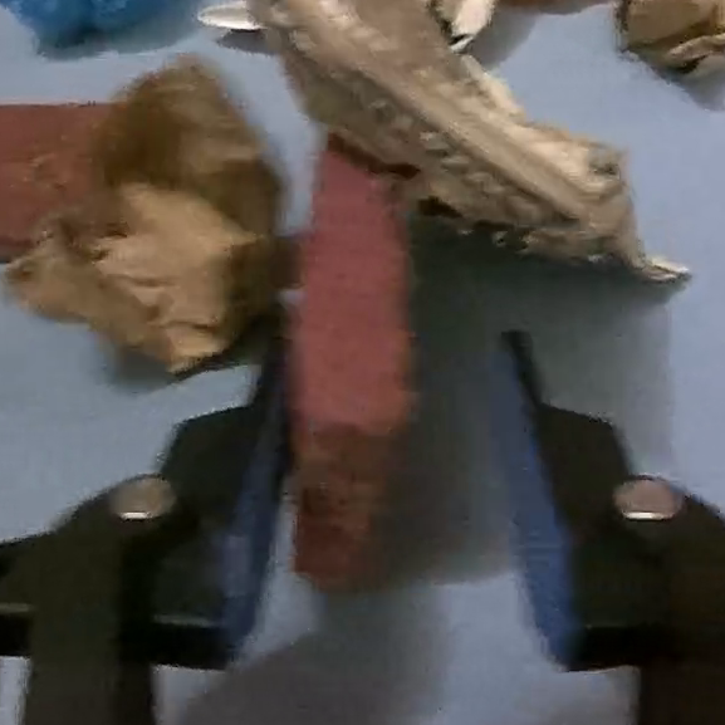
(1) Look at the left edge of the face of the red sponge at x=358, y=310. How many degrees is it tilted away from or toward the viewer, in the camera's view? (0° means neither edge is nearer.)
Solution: 0°
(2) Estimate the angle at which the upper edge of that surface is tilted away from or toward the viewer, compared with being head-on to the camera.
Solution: 36° away from the viewer
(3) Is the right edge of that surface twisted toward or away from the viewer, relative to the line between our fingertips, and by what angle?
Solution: 2° away from the viewer
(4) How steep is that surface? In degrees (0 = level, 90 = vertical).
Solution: 4°
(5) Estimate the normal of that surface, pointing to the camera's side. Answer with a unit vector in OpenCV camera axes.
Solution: [0.00, -0.53, -0.85]
